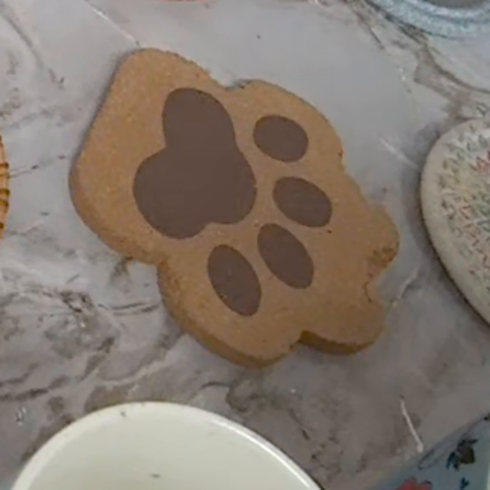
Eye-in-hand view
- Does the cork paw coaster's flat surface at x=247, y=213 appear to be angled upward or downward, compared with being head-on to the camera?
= up
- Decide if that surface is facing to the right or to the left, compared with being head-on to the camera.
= right
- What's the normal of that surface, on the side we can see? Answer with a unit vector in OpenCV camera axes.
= x=0.53, y=-0.48, z=-0.70
